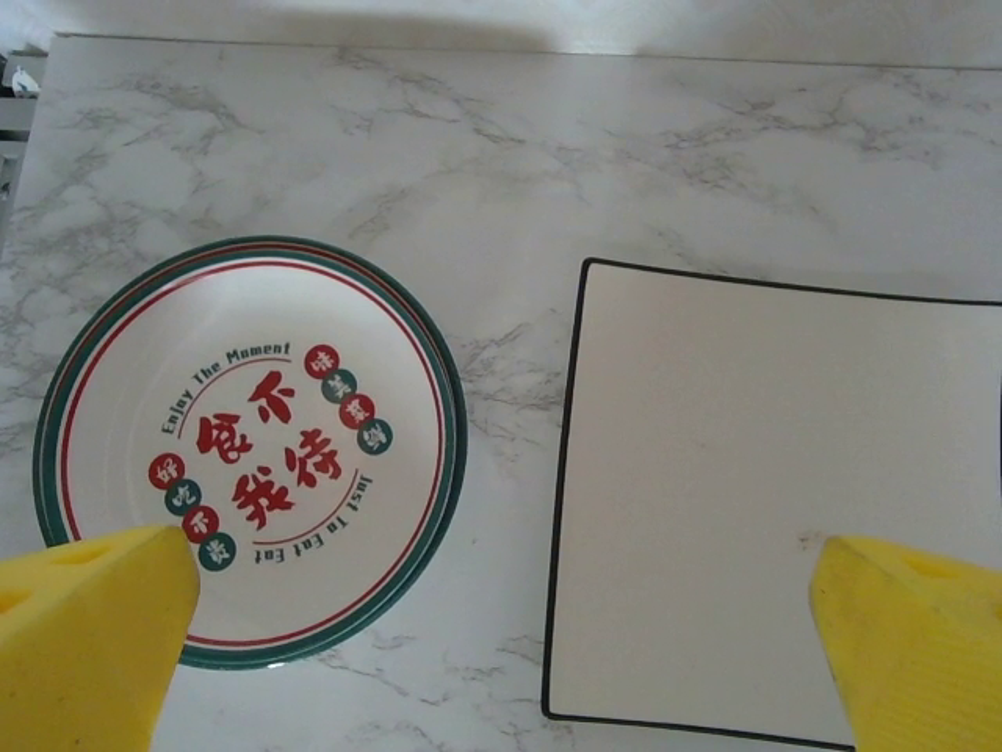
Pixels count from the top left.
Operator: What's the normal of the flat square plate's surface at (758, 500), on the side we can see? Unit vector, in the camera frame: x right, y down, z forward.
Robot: (0.01, -0.22, -0.98)
